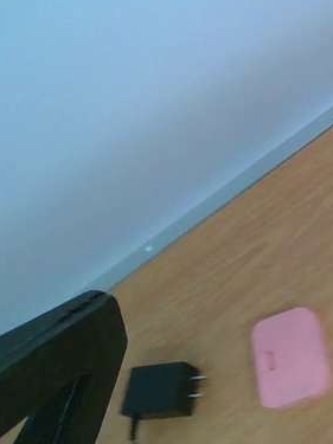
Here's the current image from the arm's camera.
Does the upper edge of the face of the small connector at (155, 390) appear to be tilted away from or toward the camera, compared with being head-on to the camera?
away
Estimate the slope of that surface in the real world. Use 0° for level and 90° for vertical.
1°
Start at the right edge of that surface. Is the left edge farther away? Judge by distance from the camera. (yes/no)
yes
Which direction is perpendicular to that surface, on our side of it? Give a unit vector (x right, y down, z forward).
x=-0.56, y=-0.48, z=-0.68
